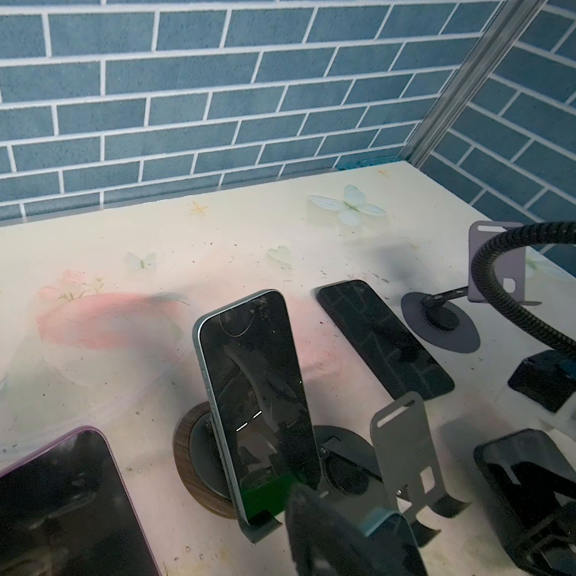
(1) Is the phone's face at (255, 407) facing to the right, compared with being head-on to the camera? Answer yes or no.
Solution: yes
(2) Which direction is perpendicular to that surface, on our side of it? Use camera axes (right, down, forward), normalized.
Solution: [0.68, 0.01, -0.73]
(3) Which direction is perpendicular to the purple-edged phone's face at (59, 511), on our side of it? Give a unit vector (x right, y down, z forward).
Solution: [0.70, -0.22, -0.68]
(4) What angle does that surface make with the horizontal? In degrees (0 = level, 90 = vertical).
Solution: 31 deg
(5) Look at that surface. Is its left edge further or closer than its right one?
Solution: closer
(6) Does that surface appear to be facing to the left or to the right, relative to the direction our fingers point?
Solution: right
